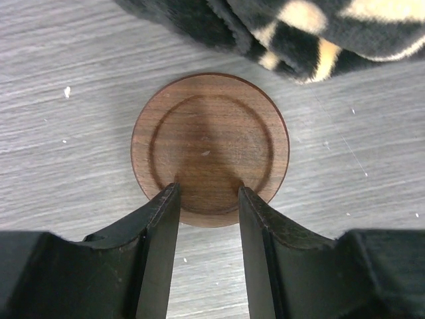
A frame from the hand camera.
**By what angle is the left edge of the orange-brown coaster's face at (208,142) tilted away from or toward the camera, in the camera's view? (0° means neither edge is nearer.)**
away from the camera by 1 deg

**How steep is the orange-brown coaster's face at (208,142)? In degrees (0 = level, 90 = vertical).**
2 deg

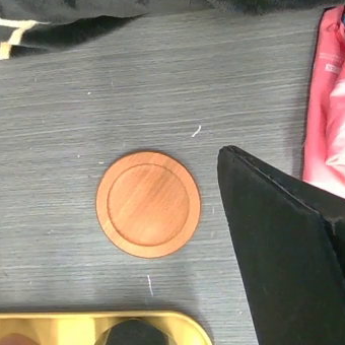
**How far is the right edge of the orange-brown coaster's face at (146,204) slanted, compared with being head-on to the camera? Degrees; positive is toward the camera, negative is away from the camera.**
5

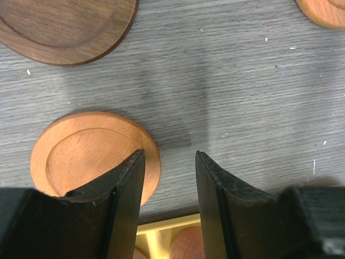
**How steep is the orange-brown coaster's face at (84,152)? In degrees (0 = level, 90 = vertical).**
2 deg

